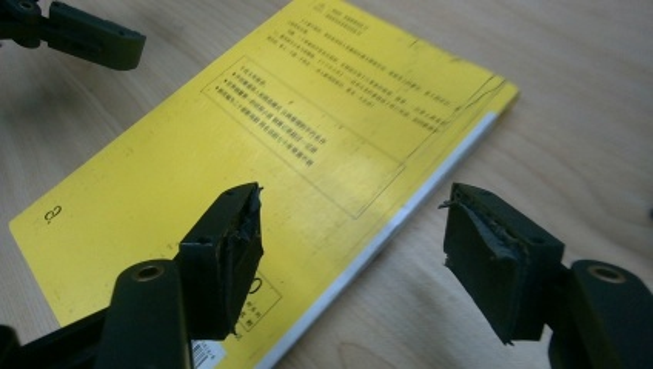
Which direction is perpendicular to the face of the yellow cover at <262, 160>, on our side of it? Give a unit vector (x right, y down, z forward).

[-0.16, -0.44, -0.89]

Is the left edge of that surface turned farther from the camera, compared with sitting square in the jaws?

yes

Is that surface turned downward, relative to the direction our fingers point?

no

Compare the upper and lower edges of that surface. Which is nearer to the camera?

lower

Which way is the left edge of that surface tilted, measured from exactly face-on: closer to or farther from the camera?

farther

